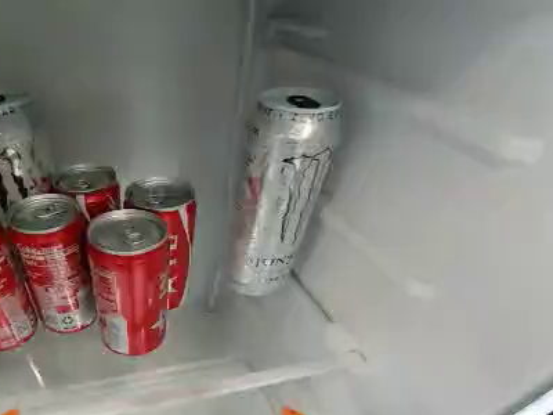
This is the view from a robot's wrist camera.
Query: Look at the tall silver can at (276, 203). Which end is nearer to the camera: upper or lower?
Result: the upper end
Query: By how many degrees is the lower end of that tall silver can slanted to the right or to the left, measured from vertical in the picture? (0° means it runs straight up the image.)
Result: 15 degrees to the left
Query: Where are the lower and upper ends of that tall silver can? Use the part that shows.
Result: (251, 295) and (308, 87)
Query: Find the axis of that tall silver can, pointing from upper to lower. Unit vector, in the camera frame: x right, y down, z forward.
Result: x=-0.19, y=0.89, z=0.41
